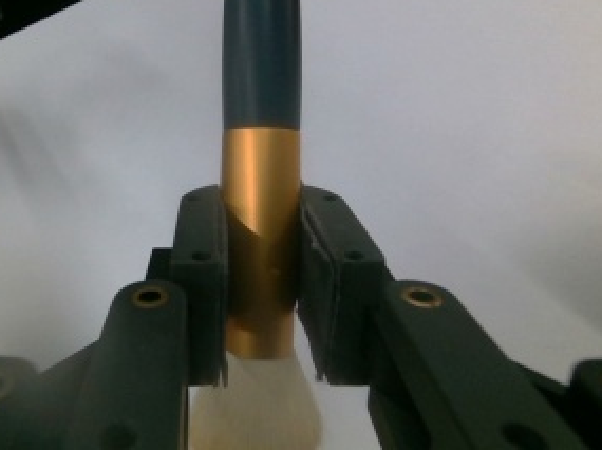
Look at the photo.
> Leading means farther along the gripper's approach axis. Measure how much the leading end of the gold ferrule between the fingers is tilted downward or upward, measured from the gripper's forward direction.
Up by 72 degrees.
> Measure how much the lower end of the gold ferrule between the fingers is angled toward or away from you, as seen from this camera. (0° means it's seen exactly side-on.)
Away by 6 degrees.
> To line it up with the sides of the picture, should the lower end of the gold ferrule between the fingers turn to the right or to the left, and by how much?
0 degrees.
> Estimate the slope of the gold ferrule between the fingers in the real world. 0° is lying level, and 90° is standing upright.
39 degrees.
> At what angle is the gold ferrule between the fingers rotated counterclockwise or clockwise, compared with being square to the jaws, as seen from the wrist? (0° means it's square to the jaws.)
CCW by 1 degree.
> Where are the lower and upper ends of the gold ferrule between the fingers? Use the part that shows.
(263, 358) and (262, 127)
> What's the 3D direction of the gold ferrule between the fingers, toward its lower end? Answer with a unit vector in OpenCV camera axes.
[0.00, 1.00, 0.07]
